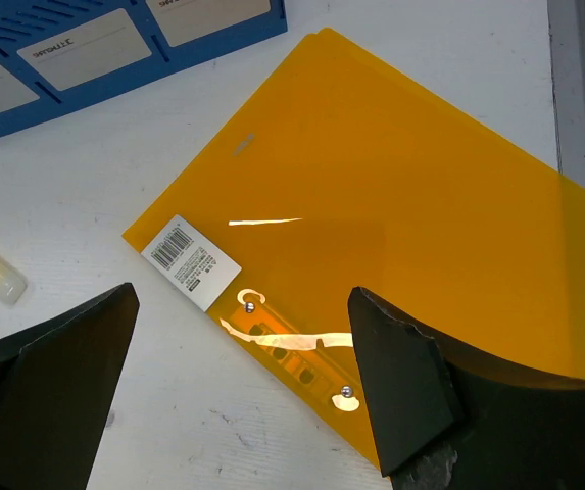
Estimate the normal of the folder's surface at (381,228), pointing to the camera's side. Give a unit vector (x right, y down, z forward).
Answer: (-0.08, -0.23, -0.97)
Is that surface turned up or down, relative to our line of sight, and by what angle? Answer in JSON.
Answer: {"direction": "up", "degrees": 16}
